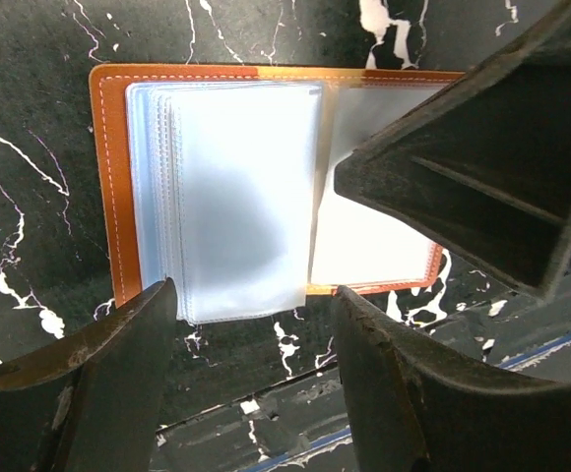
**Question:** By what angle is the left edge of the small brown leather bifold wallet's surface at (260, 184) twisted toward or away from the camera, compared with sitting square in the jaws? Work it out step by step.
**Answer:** Normal (right, down, forward): x=0.31, y=0.51, z=-0.80
Line between the fingertips: x=1.00, y=0.00, z=0.07
Result: Toward the camera by 15°.

